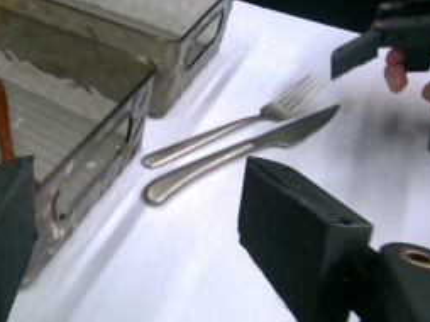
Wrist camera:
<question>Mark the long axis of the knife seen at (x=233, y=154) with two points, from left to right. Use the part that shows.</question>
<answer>(x=141, y=191) and (x=342, y=110)</answer>
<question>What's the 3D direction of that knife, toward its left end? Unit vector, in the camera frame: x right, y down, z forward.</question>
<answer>x=-0.75, y=0.31, z=-0.58</answer>
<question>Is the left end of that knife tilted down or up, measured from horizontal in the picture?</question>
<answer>Down.</answer>
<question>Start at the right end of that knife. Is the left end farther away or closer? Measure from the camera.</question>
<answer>Closer.</answer>
